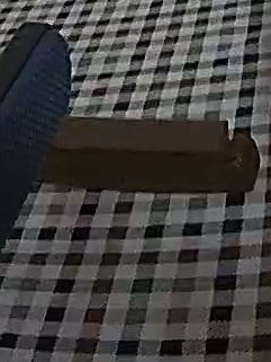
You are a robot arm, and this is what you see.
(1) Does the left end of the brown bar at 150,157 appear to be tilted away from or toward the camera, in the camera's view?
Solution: away from the camera
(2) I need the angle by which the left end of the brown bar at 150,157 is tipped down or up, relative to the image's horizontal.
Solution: up by 3 degrees
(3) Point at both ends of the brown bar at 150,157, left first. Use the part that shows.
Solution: 42,149 and 259,160
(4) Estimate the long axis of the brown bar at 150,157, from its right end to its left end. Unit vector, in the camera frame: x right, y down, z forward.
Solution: [-0.90, -0.05, 0.44]
